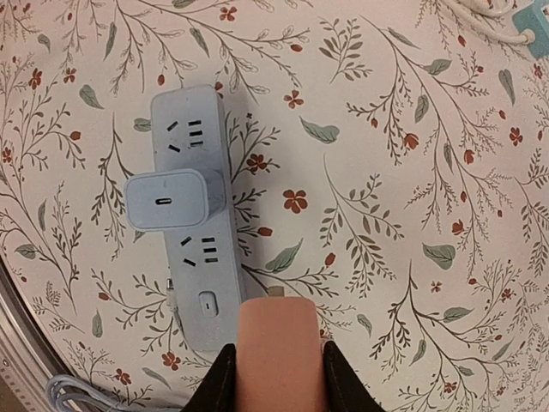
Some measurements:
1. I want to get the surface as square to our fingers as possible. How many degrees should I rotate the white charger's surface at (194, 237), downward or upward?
turn it 19° down
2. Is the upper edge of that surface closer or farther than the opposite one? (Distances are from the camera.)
closer
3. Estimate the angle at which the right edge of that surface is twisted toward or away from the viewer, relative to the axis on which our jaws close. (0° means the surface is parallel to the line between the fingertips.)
1° toward
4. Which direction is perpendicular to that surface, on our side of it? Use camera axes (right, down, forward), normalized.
x=-0.02, y=0.11, z=-0.99
